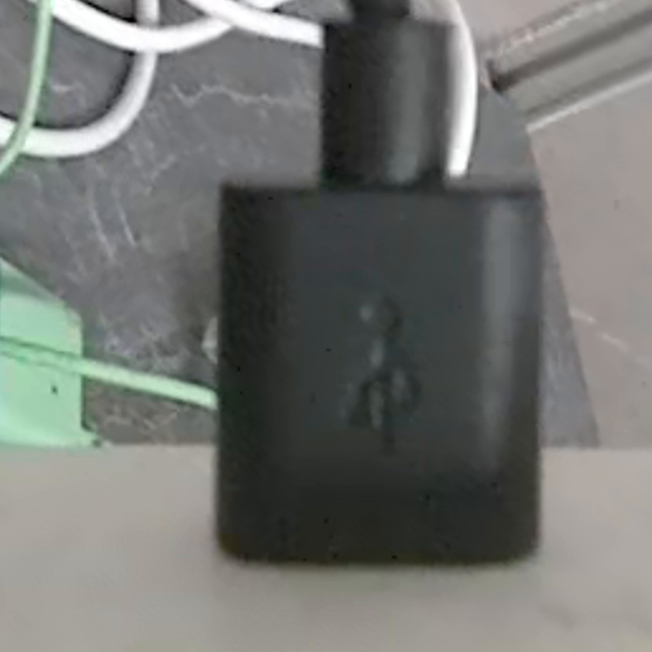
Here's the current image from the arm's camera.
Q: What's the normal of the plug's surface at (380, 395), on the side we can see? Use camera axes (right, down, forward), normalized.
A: [0.01, 0.09, -1.00]
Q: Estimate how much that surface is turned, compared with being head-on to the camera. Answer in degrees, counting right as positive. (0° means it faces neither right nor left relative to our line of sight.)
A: 2
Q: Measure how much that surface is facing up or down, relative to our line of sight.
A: down by 7 deg
